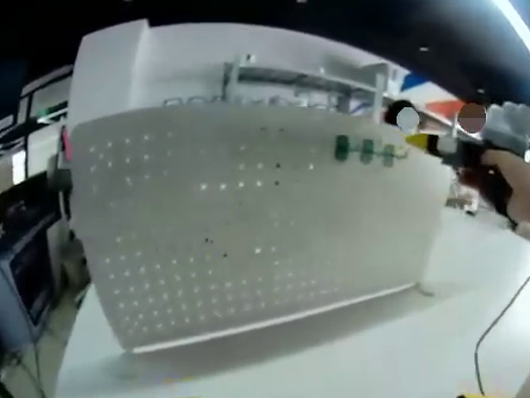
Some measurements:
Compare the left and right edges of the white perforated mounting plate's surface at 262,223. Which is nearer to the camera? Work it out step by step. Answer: Normal (right, down, forward): x=0.30, y=0.22, z=-0.93
Result: The left edge
